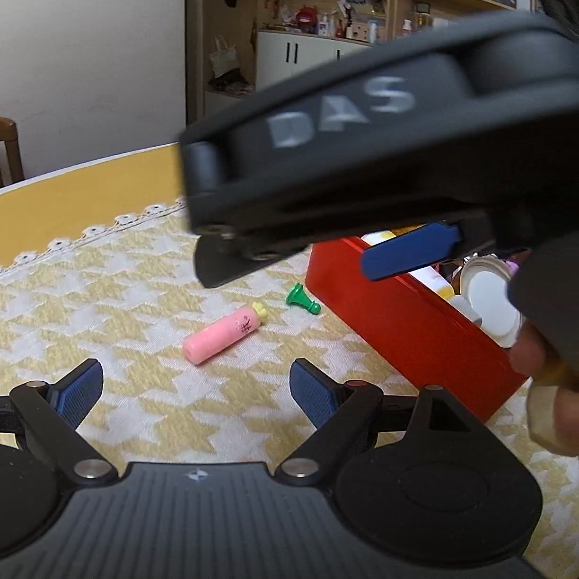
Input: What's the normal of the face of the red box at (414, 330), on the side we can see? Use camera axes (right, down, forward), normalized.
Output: (-0.74, 0.35, -0.58)
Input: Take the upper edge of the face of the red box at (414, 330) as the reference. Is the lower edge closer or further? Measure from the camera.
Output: further
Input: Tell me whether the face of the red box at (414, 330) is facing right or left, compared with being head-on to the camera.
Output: left
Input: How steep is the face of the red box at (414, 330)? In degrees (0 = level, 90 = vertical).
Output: 88°
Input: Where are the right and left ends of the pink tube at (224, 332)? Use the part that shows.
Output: (263, 307) and (185, 357)
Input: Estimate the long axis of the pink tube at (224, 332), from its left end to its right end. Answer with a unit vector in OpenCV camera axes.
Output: (0.68, -0.45, 0.58)
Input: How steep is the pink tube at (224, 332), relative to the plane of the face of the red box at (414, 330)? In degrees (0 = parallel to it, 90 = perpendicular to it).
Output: 83°
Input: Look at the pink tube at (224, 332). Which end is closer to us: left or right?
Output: left
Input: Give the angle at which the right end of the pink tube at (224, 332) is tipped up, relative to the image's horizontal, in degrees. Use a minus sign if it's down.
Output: 32
